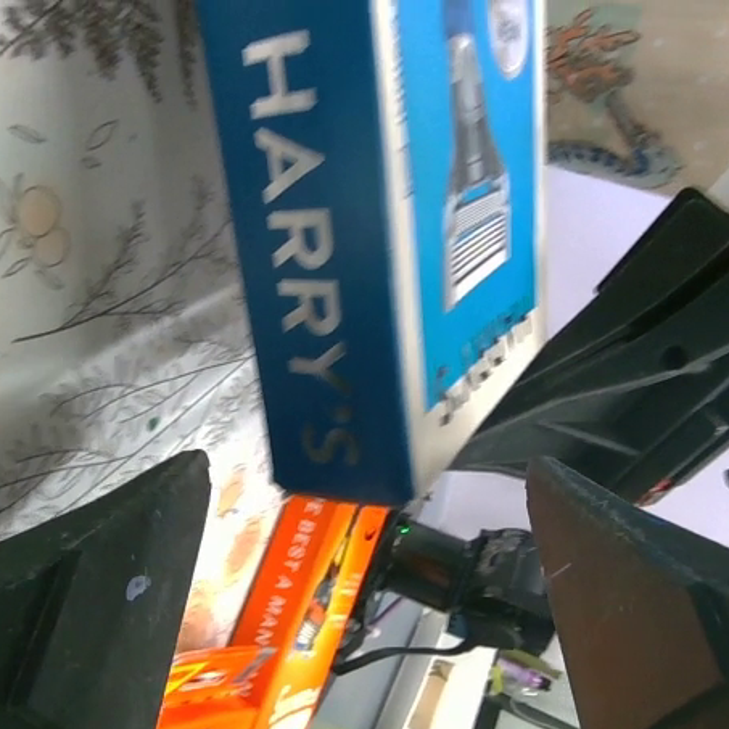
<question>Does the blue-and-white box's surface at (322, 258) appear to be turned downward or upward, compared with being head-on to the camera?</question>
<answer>down</answer>
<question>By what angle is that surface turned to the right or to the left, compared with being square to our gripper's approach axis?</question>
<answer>left by 16 deg</answer>
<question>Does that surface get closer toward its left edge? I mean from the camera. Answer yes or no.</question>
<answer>no</answer>
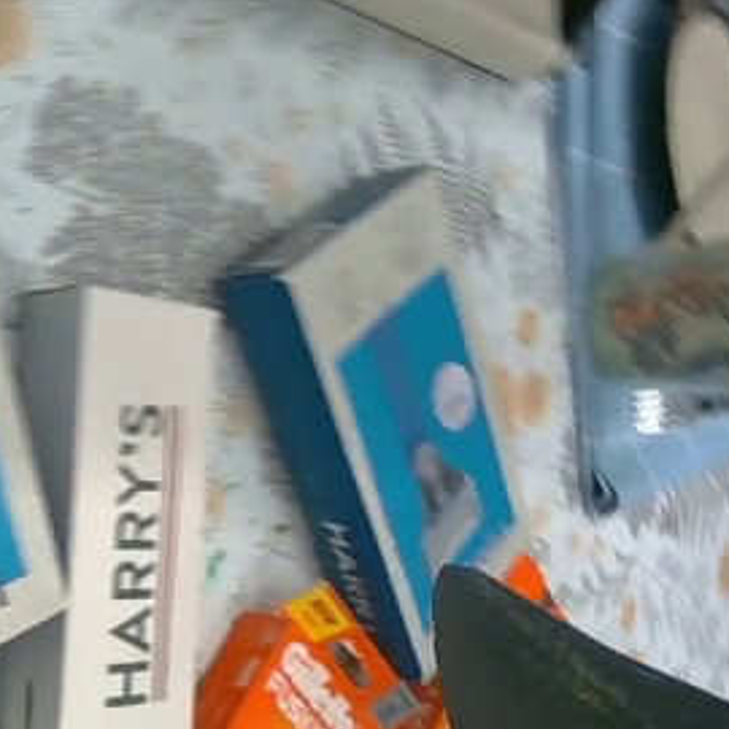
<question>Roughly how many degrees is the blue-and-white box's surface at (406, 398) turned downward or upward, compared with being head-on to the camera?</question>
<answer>up by 1 deg</answer>
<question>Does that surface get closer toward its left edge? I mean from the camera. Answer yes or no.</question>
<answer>yes</answer>
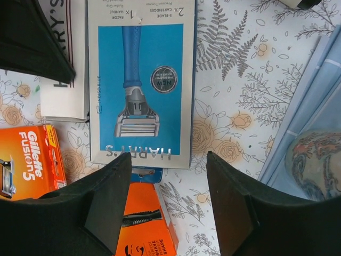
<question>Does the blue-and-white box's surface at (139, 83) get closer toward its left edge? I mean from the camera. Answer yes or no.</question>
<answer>no</answer>
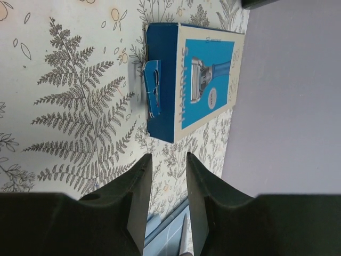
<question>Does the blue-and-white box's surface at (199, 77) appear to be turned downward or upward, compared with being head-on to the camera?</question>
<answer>down</answer>
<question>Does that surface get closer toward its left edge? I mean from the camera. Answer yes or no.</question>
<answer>yes</answer>
